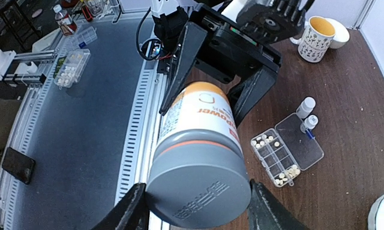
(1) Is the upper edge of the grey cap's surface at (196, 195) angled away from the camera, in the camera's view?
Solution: no
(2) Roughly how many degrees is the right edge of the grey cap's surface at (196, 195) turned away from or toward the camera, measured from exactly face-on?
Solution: away from the camera by 2 degrees
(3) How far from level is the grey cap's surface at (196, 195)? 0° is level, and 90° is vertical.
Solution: 48 degrees
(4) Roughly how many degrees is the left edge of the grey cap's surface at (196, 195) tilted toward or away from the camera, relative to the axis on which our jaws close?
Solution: toward the camera by 1 degree
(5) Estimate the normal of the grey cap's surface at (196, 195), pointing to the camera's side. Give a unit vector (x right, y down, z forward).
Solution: [0.00, 0.39, -0.92]
